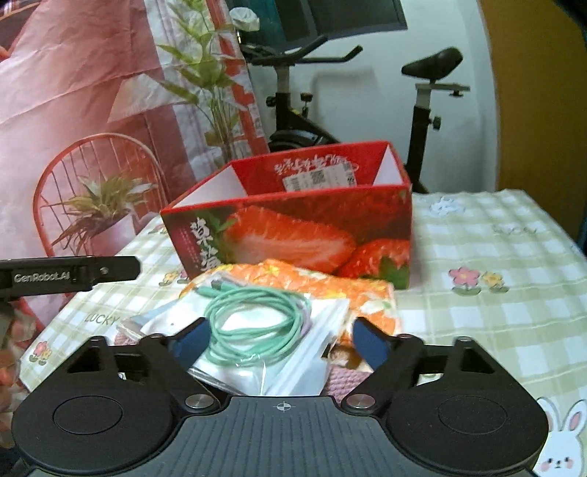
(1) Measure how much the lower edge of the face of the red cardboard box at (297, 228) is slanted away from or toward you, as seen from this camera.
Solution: Away by 30°.
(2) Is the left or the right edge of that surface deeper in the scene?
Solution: Left.
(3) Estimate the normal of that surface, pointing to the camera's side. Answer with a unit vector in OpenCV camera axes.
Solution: (-0.25, 0.51, -0.82)
